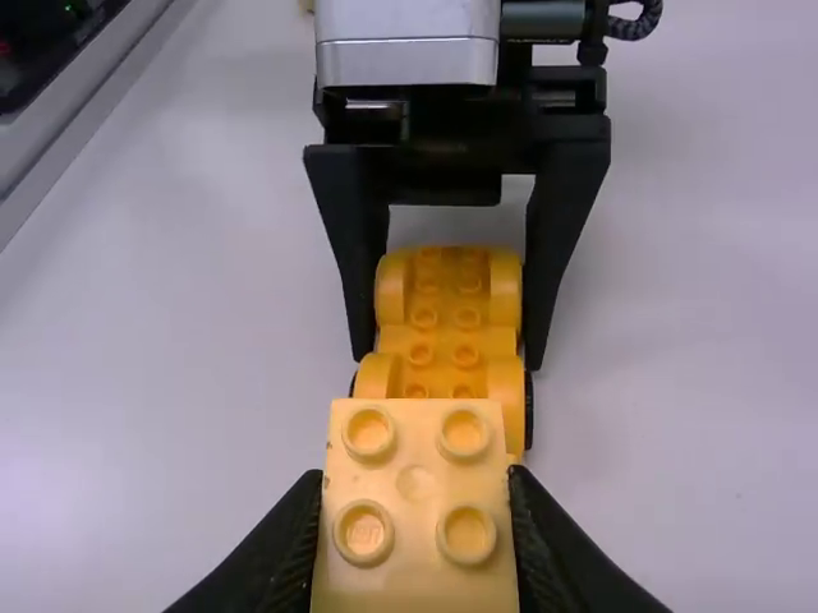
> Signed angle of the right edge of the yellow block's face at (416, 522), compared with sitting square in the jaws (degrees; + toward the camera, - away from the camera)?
0
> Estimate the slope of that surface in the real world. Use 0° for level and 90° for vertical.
11°
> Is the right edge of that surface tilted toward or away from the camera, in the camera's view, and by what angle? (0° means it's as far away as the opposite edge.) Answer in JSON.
{"direction": "none", "degrees": 0}
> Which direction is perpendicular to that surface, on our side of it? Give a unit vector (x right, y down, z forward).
x=-0.01, y=-0.50, z=-0.87
